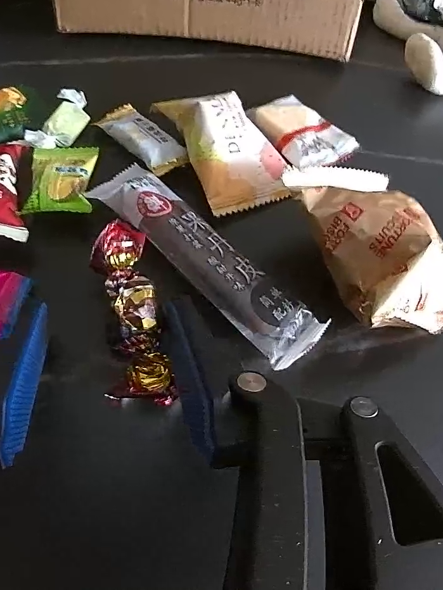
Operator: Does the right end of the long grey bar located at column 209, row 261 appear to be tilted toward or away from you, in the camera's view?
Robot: Toward.
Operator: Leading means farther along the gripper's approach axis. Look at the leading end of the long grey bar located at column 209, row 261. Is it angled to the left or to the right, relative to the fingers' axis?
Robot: Left.
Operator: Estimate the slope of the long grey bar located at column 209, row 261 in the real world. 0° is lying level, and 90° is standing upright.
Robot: 1 degree.
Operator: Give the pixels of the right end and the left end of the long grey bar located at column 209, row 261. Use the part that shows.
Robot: column 307, row 354 and column 109, row 169
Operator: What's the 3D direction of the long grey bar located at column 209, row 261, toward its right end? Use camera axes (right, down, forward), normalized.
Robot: (0.70, 0.68, -0.23)
